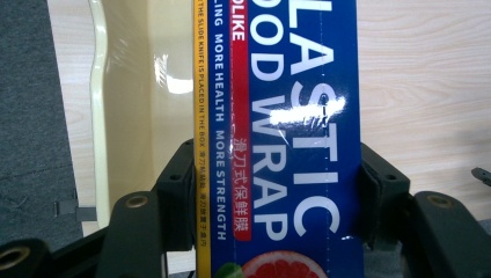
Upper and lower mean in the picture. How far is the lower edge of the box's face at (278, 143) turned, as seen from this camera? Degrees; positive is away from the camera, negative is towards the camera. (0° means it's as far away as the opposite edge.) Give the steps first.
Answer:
Normal (right, down, forward): x=0.08, y=-0.06, z=-0.99
Result: -3
